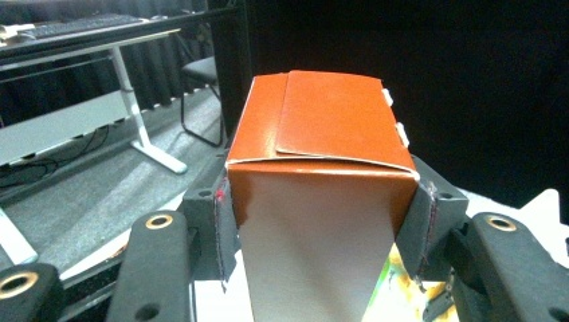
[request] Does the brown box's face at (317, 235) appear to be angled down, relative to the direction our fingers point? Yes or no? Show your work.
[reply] Normal (right, down, forward): x=-0.04, y=0.58, z=-0.81
Fingers: x=0.00, y=-0.30, z=0.95
Result: Yes
